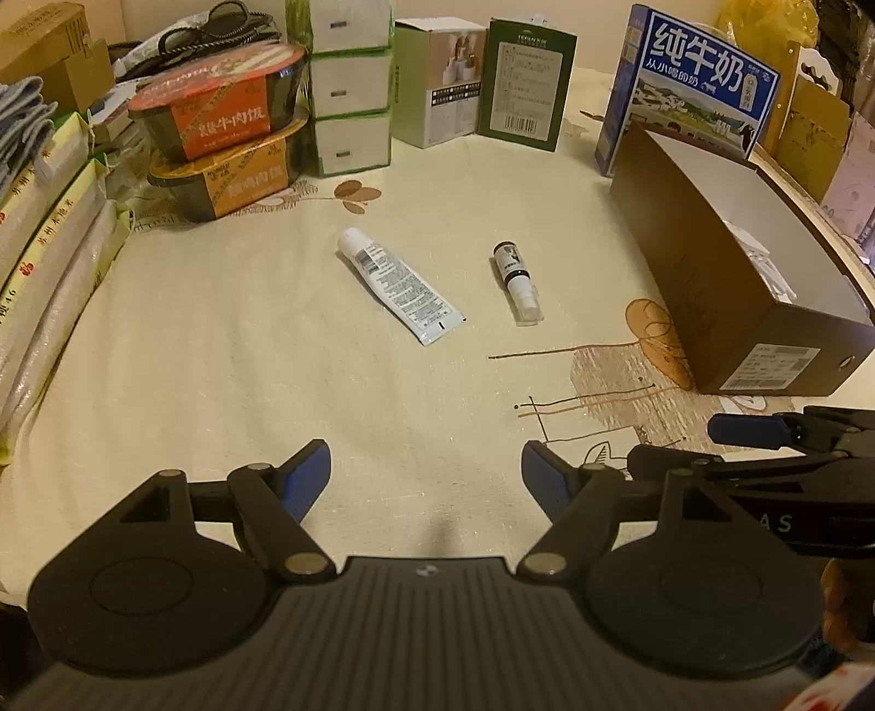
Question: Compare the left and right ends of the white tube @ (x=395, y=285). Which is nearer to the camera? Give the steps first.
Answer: Ends: right (x=448, y=337); left (x=342, y=233)
Axis, left to right (right, down, forward): (0.68, 0.69, -0.25)
Result: Right

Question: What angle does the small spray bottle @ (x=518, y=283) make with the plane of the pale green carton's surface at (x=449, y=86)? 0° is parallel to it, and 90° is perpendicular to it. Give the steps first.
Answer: Ends: upper (x=500, y=242); lower (x=534, y=324)
Axis, lower to upper (right, down, forward): (-0.20, -0.86, 0.47)
Other normal: (0.71, 0.59, -0.38)
Result: 56 degrees

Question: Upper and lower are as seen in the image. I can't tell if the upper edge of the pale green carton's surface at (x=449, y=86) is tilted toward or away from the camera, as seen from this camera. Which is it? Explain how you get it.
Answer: Normal (right, down, forward): (0.71, 0.59, -0.38)
Result: Toward

